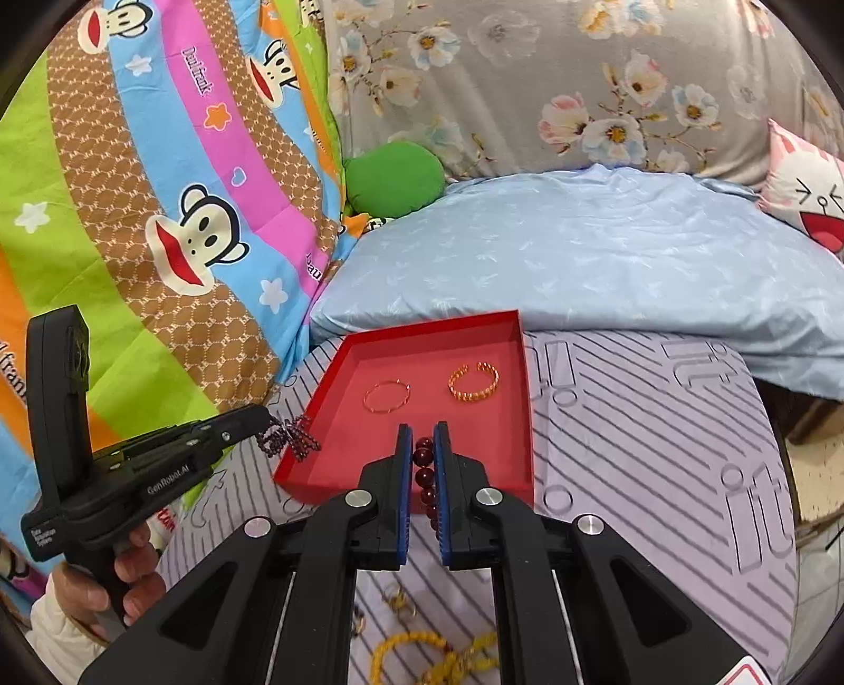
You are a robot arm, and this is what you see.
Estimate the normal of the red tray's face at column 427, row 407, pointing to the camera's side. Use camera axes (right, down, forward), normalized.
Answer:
(-0.28, -0.78, -0.56)
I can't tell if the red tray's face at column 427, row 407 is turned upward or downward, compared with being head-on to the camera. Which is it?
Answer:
Up
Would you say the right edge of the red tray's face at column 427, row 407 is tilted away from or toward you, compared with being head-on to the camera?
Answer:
Toward
